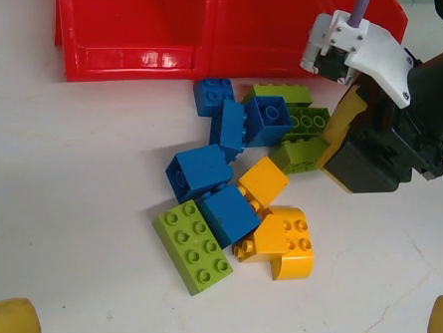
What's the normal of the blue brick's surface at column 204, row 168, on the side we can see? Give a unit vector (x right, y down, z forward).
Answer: x=0.38, y=-0.43, z=-0.82
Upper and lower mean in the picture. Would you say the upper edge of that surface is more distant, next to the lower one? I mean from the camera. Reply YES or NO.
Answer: YES
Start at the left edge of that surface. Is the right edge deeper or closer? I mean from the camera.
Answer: Deeper.
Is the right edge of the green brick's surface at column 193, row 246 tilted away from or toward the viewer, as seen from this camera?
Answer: Away.
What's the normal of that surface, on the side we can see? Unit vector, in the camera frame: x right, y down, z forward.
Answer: x=0.33, y=-0.39, z=-0.86
